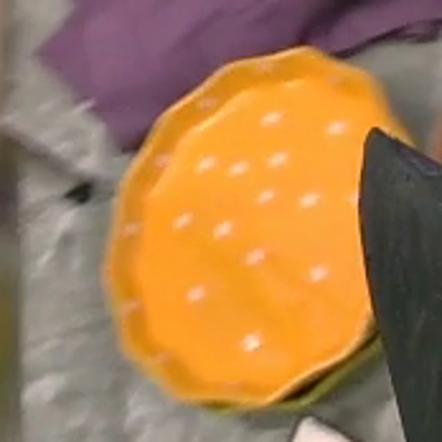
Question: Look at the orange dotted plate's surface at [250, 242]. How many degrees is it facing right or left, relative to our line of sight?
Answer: Left by 37 degrees.

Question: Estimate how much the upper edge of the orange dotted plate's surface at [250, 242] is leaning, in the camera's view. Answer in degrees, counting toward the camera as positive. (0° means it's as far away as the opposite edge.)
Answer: -21

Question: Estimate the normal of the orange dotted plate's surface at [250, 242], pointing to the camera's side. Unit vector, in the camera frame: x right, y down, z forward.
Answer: [-0.59, -0.31, -0.74]

